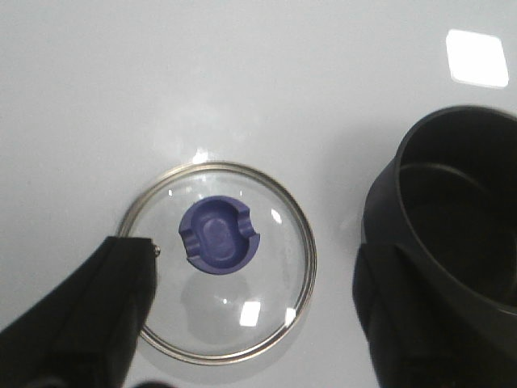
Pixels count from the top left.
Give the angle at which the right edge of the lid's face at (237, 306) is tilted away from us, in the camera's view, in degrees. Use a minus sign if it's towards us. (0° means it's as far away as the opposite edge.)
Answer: 4
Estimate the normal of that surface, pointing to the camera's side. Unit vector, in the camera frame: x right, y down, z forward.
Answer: x=0.13, y=-0.39, z=-0.91
